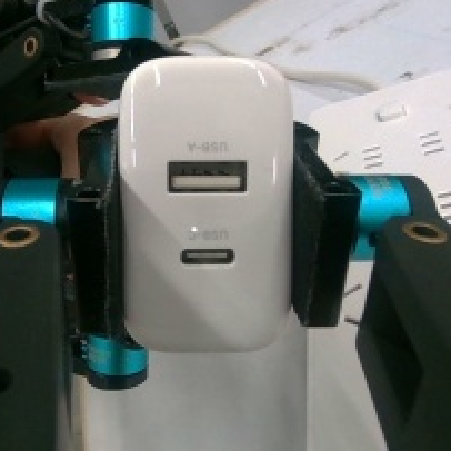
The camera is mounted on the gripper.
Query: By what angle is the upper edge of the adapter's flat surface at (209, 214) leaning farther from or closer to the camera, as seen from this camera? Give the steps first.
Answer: Normal (right, down, forward): [0.13, 0.12, -0.98]
Result: 6 degrees closer
